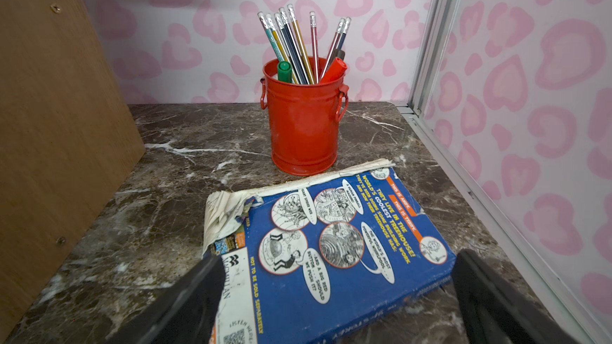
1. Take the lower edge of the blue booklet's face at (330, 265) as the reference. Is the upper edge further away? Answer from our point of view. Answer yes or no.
Yes.
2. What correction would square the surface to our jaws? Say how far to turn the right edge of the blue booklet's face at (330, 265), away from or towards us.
Turn it towards us by 5 deg.
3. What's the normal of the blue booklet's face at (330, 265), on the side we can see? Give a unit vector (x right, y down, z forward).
x=0.02, y=-0.70, z=-0.71
